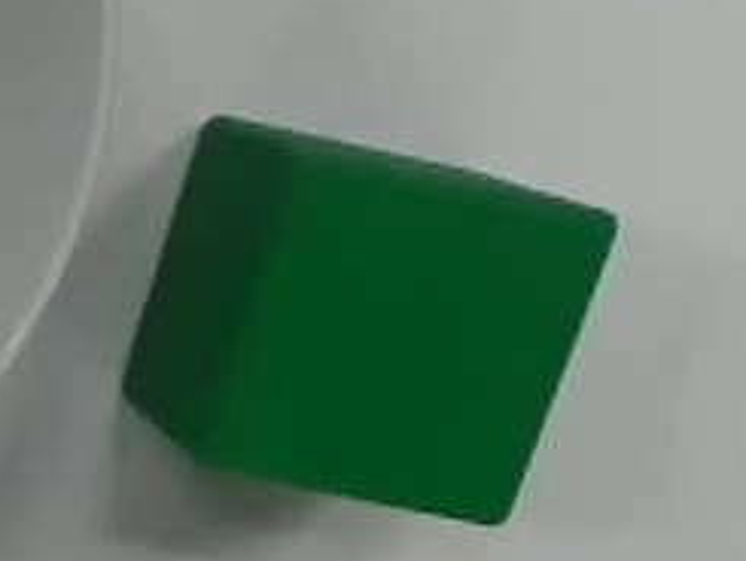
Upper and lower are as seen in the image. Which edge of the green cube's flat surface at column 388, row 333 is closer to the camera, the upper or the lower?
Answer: the upper edge
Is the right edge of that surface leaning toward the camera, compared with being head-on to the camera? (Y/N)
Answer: N
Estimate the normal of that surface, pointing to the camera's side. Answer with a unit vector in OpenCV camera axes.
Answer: [0.27, 0.24, -0.93]
